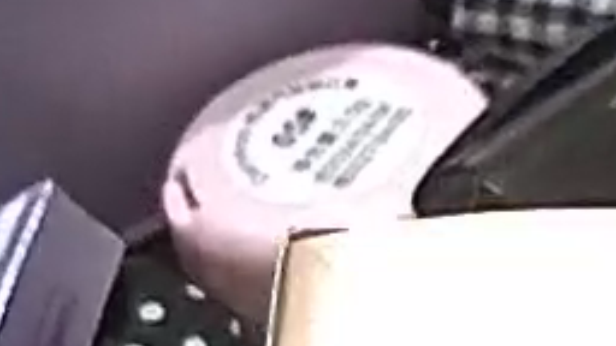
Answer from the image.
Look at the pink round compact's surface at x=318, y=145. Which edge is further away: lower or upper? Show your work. Normal (right, down, forward): x=-0.21, y=-0.75, z=-0.62
Result: Upper.
